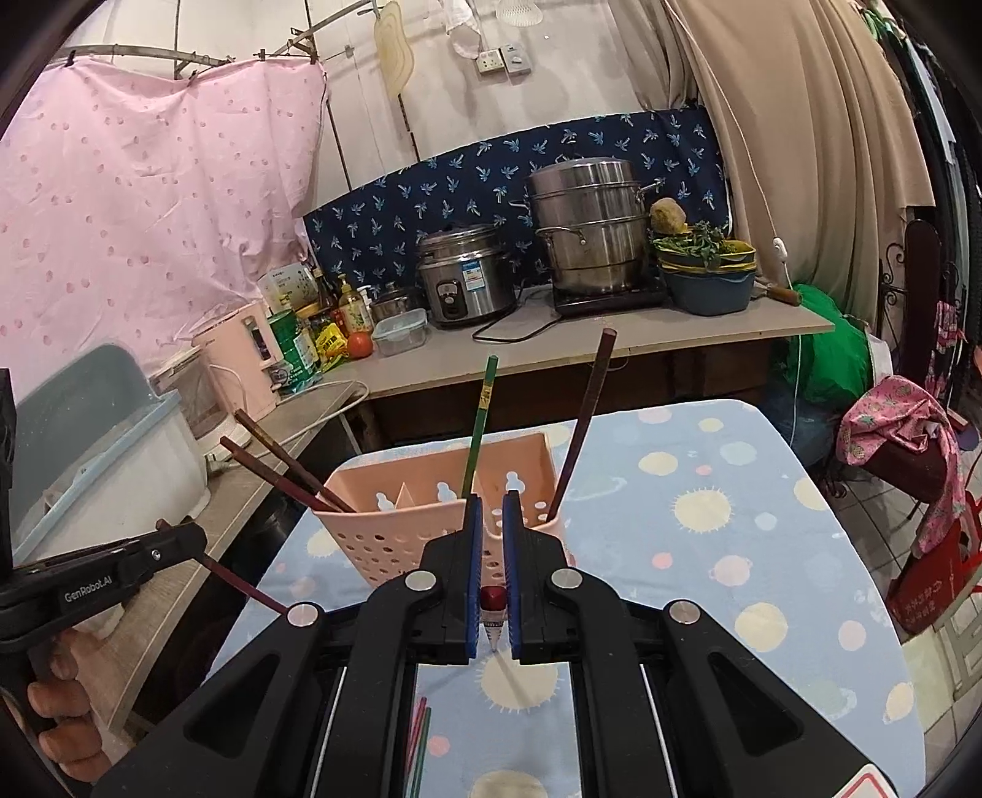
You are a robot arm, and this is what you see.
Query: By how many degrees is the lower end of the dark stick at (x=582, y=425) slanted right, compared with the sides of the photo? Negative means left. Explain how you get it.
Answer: Ends: lower (x=549, y=521); upper (x=611, y=328)
Result: -18
